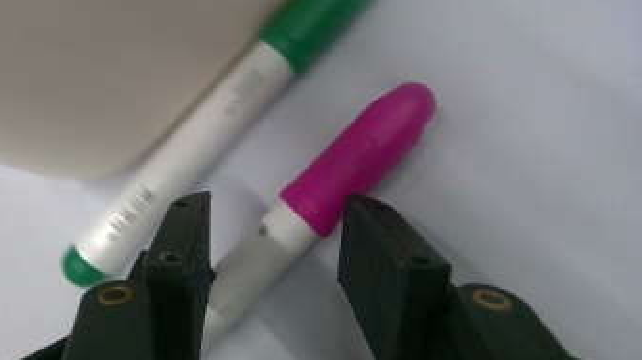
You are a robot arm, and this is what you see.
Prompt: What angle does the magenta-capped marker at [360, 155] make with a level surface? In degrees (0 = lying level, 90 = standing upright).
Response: 0°

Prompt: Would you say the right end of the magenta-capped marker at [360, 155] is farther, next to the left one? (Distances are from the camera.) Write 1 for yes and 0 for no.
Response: 1

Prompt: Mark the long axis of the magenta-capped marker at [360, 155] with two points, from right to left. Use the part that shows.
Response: [429, 89] and [298, 213]

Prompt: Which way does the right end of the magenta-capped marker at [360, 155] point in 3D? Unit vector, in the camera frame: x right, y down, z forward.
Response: (0.71, -0.69, 0.12)

